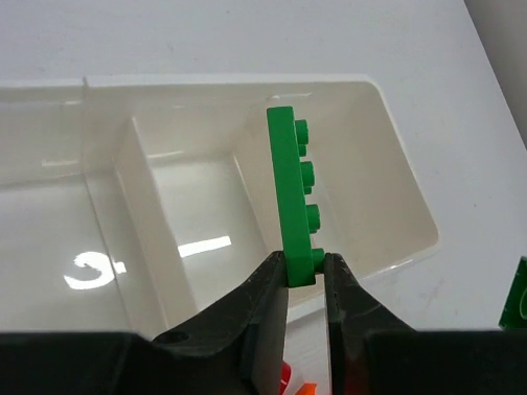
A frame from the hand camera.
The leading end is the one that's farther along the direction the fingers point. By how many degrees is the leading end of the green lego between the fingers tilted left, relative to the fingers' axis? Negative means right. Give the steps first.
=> Ends: upper [284, 106]; lower [304, 286]
Axis, lower to upper (right, down, forward): x=-0.09, y=-0.98, z=0.19
Fingers: x=0.10, y=-0.75, z=0.66
Result: 8
